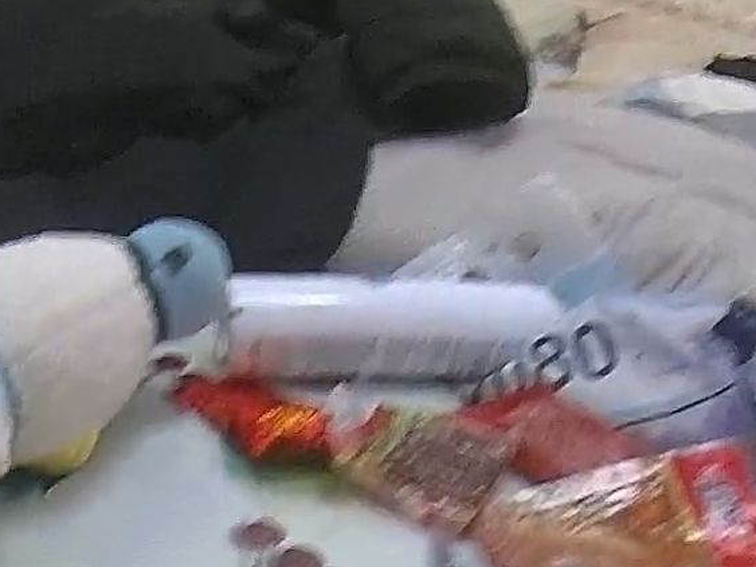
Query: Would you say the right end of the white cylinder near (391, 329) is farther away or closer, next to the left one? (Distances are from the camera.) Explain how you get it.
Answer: Ends: right (561, 331); left (221, 334)
Axis, left to right (right, down, forward): (0.97, 0.01, 0.23)
Result: Farther away.
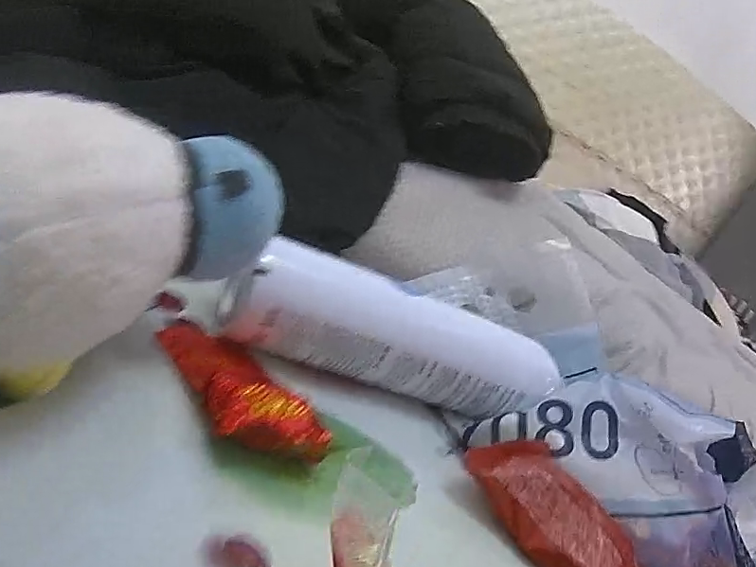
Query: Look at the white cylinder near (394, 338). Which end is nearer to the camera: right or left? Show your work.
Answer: Ends: left (232, 282); right (554, 400)
Axis, right to left (right, down, forward): (-0.86, -0.34, -0.38)
Result: Left.
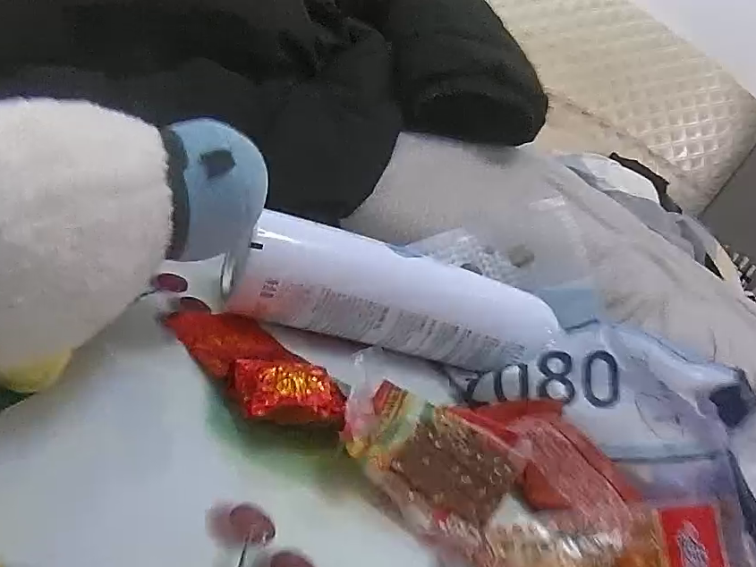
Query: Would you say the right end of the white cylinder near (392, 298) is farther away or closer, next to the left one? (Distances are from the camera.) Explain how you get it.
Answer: Ends: right (555, 350); left (225, 258)
Axis, left to right (right, down, forward): (0.89, 0.26, 0.37)
Result: Farther away.
